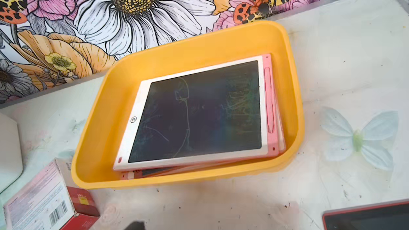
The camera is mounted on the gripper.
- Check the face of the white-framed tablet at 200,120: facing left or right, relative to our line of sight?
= left
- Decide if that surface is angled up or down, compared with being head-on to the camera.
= up
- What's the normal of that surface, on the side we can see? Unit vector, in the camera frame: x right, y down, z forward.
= (-0.40, -0.51, -0.76)
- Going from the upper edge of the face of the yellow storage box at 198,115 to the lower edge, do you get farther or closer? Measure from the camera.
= closer
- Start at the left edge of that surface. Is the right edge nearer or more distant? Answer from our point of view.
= nearer
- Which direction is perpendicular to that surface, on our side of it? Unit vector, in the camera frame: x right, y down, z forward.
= (-0.40, -0.51, -0.76)
